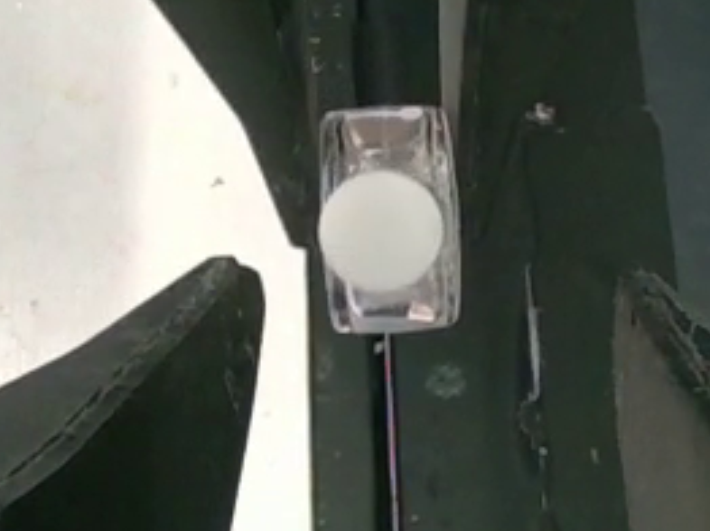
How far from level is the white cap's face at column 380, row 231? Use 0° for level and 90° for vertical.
13 deg
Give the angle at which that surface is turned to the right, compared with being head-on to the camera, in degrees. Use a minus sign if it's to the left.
-1
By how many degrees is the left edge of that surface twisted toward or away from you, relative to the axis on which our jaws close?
toward by 4 deg
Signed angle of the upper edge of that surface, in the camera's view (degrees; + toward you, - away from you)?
-3
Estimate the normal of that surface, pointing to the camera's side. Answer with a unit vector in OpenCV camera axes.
[-0.04, -0.02, -1.00]
